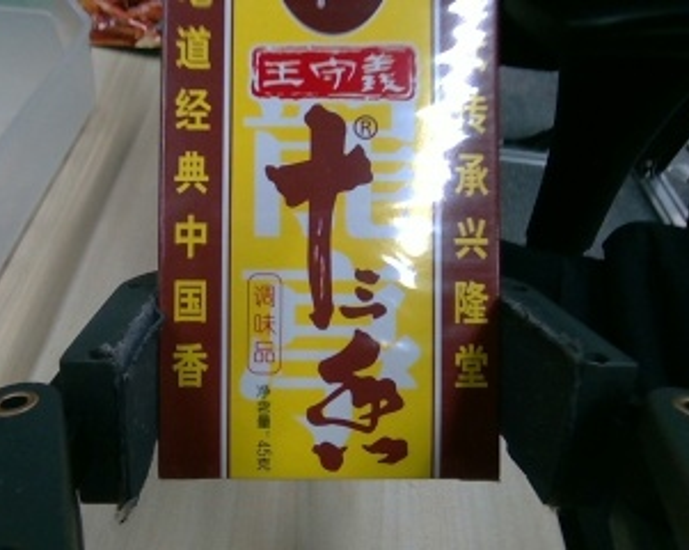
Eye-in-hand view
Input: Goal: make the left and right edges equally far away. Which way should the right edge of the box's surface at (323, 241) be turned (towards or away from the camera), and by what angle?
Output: turn it 4° towards the camera
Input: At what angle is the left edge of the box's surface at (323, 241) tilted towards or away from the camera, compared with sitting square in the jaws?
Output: 1° away
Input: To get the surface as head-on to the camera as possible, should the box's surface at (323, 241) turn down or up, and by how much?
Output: turn it 6° down
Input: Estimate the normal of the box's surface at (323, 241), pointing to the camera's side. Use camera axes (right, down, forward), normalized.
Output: [0.11, -0.04, -0.99]
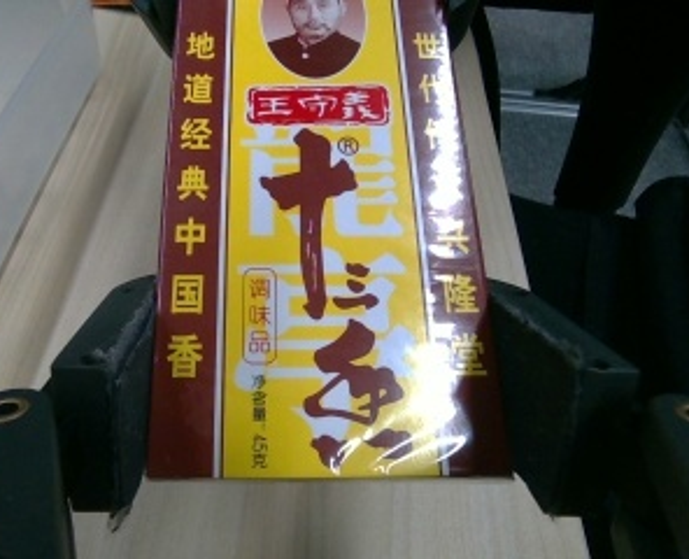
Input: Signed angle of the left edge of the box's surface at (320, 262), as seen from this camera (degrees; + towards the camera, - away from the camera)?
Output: 4
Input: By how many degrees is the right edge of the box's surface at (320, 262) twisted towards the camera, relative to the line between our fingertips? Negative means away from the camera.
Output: 2
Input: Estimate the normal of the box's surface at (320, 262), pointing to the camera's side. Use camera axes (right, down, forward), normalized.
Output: [0.11, -0.27, -0.96]
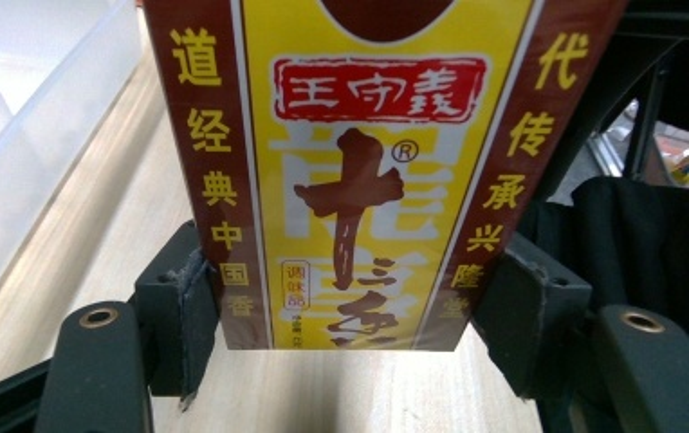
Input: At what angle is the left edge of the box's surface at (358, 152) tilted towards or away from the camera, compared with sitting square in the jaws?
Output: 1° away
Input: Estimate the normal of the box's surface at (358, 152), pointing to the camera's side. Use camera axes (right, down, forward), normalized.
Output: [0.05, 0.66, -0.75]
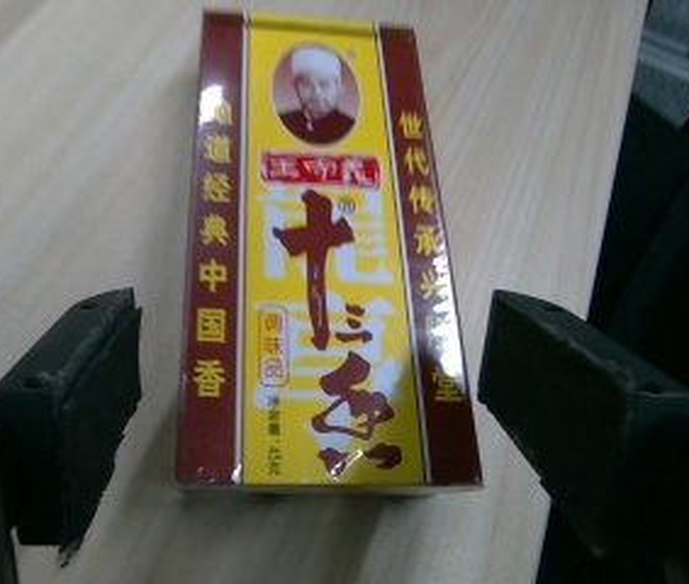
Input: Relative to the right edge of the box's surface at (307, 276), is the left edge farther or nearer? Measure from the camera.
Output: nearer
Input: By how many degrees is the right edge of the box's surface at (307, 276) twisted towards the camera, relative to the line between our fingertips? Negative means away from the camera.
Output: -6
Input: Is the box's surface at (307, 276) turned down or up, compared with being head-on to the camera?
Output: up
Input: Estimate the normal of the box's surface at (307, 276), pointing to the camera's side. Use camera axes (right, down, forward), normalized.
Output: [0.24, -0.37, -0.90]
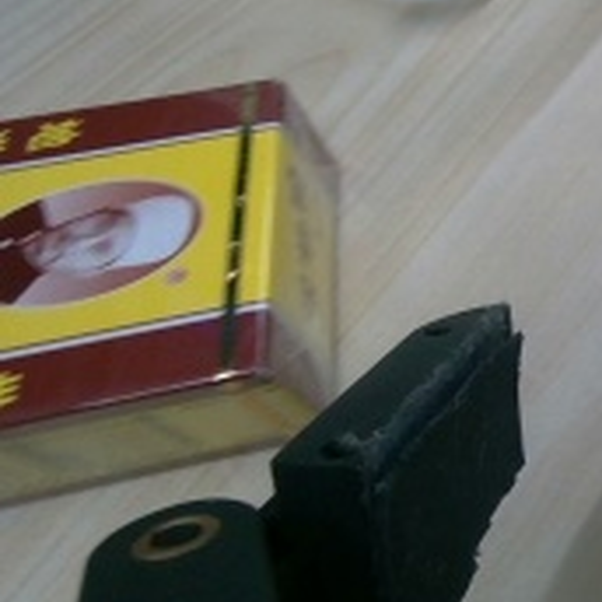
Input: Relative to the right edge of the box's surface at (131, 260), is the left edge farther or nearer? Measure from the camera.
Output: farther
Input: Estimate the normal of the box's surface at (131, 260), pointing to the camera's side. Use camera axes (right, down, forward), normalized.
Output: [-0.41, -0.48, -0.78]
